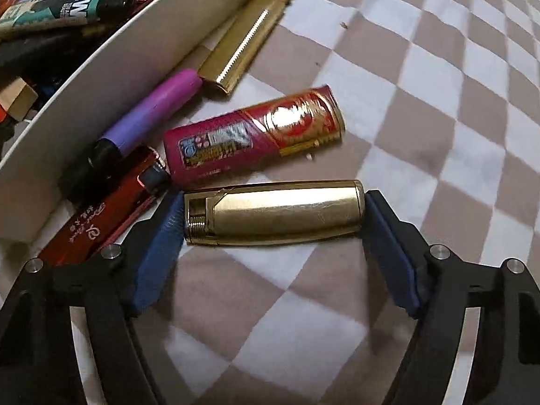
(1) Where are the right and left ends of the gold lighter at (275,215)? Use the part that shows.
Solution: (366,205) and (183,219)
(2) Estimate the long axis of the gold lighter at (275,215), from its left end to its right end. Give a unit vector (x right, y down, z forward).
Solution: (1.00, -0.08, 0.01)
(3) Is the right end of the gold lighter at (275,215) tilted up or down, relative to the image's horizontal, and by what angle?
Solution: 4 degrees up
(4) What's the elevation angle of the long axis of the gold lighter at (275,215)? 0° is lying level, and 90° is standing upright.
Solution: 2 degrees
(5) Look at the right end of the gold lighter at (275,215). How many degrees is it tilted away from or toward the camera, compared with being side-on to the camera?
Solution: 1 degree away from the camera
